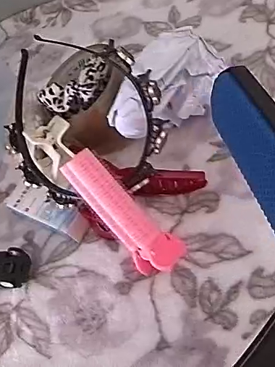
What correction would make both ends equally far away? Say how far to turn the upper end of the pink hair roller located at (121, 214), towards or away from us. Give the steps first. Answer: Ends: upper (73, 157); lower (170, 269)
Axis, lower to upper (right, down, forward): x=-0.63, y=-0.76, z=-0.14
Result: Turn it 10 deg away from us.
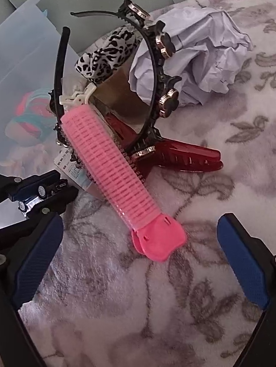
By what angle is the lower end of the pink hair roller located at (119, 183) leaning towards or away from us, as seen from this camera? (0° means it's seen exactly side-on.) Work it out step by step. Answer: Ends: lower (172, 255); upper (70, 109)
Axis, upper to lower (right, down, forward): x=0.57, y=0.82, z=0.06
Result: 1 deg away from us.
